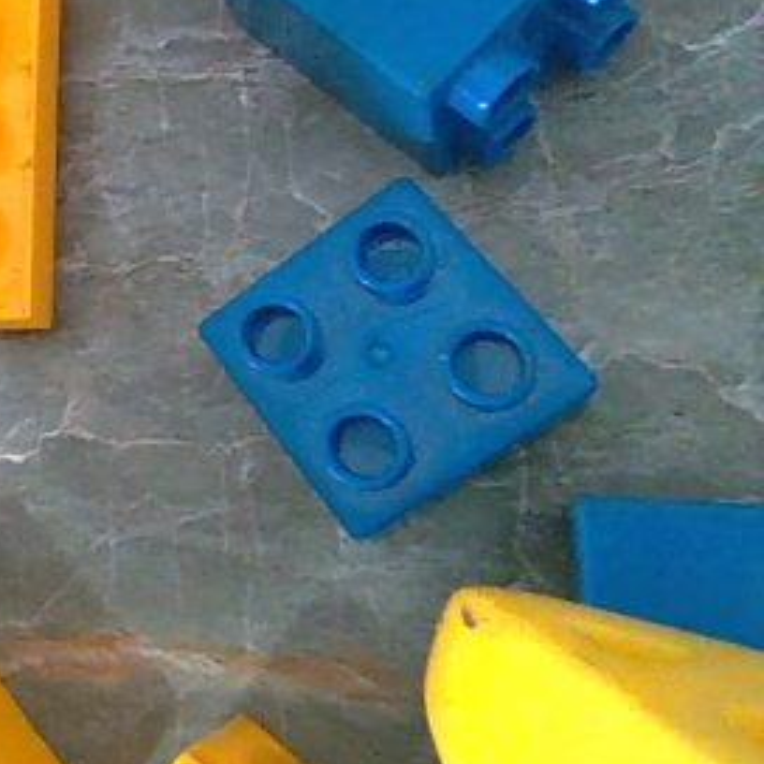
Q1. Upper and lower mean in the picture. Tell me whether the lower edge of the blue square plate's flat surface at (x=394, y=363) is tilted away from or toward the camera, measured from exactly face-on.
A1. Toward the camera.

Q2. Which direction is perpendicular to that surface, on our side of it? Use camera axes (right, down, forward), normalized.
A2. (-0.07, -0.16, -0.98)

